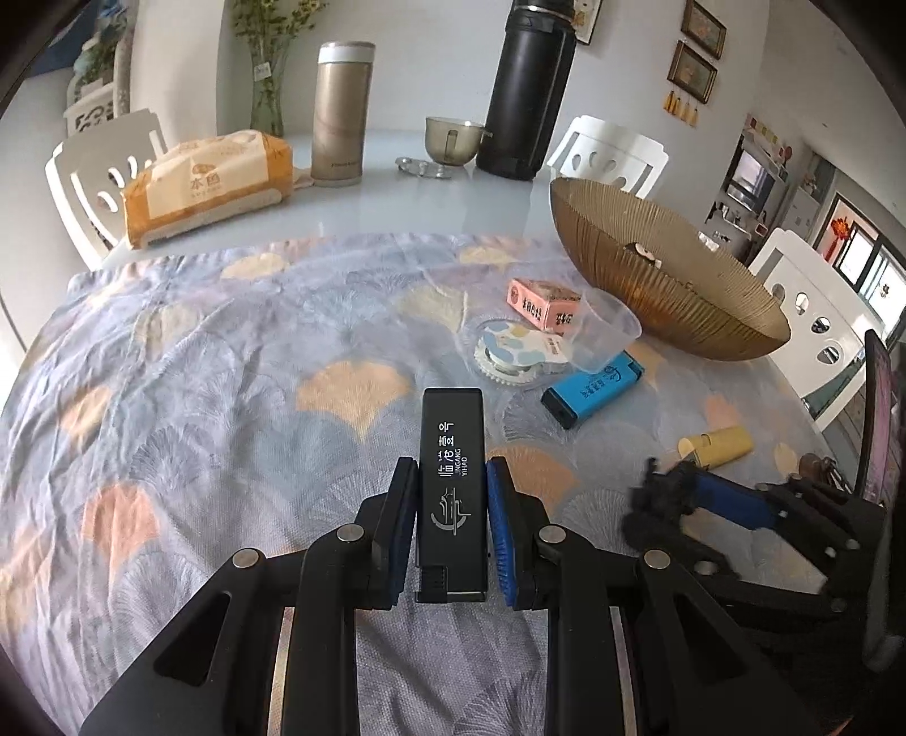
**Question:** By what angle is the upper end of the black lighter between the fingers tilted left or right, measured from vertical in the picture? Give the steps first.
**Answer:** Ends: upper <456, 387>; lower <451, 604>
Result: 1 degree right

